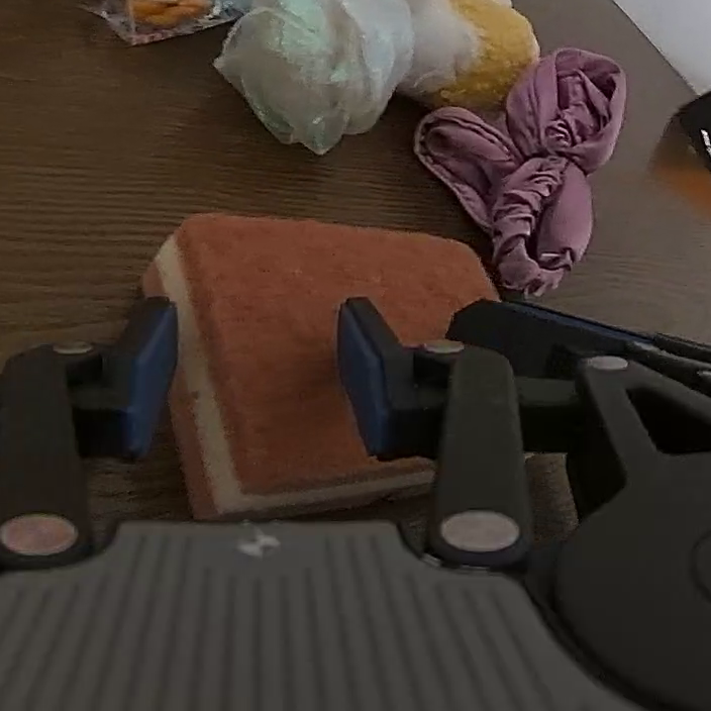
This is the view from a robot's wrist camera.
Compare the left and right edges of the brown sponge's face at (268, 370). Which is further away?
Right
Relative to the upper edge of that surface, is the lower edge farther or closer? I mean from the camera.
Closer
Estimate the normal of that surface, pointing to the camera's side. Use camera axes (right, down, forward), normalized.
x=0.42, y=-0.45, z=-0.79
